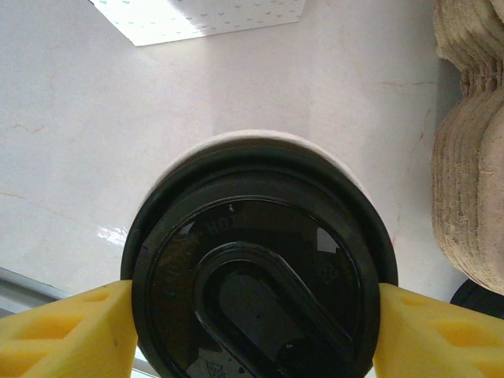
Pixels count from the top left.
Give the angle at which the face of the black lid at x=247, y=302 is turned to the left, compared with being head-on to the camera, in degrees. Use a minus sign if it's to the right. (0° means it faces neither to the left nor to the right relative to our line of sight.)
6
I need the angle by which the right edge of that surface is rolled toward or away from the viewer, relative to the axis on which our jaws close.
toward by 4 deg
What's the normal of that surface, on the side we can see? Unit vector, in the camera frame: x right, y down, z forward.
(-0.08, 0.03, -1.00)
